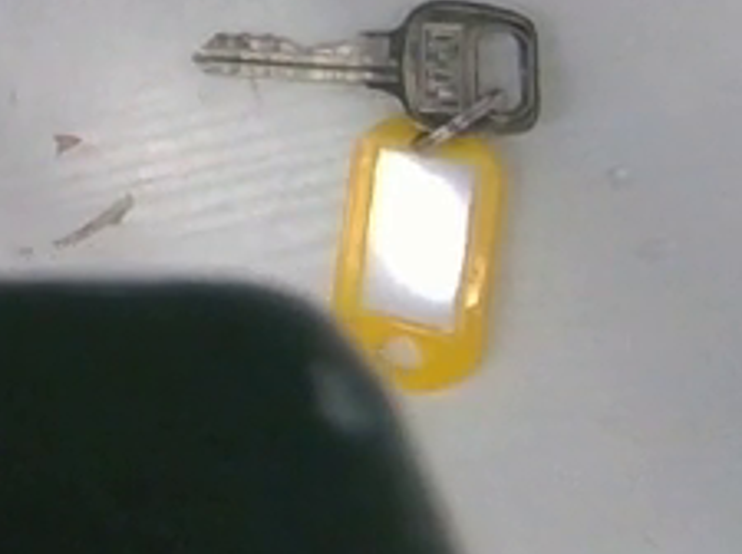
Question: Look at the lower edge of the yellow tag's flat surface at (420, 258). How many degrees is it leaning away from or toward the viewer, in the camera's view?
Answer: Toward by 1°

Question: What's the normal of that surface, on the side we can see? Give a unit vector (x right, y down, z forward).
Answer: x=-0.01, y=0.00, z=-1.00

